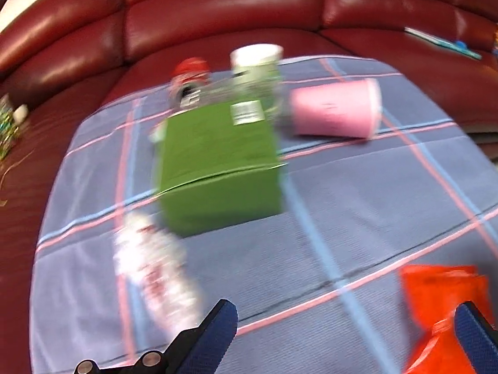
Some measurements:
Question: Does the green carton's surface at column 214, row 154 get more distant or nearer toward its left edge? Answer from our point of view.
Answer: more distant

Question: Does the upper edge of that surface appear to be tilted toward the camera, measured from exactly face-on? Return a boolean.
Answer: false

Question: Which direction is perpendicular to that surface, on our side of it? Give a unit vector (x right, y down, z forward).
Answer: x=-0.14, y=-0.64, z=-0.76

